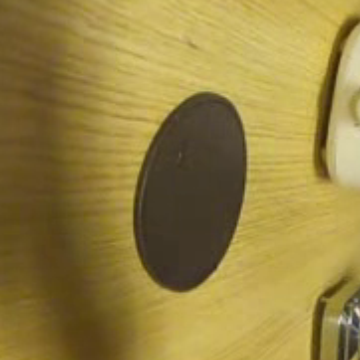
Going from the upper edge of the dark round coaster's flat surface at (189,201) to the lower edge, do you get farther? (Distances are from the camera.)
yep
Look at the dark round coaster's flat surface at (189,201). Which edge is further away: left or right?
right
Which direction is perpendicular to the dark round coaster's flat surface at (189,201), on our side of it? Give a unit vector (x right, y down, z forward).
[0.84, 0.21, -0.50]
